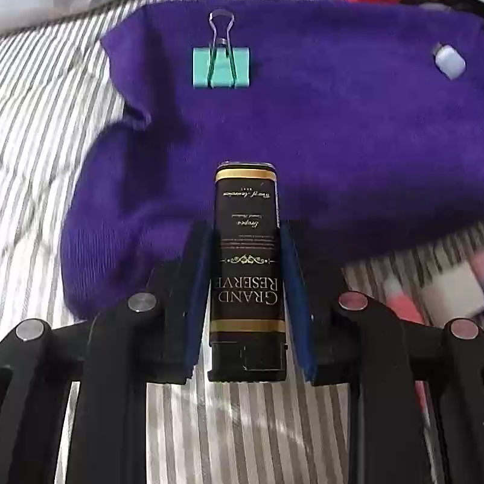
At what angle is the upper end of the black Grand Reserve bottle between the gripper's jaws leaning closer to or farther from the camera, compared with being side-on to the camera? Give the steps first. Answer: Ends: upper [250, 163]; lower [245, 383]
Axis, lower to upper (right, down, forward): x=0.02, y=-0.96, z=0.29
Result: 13° farther.
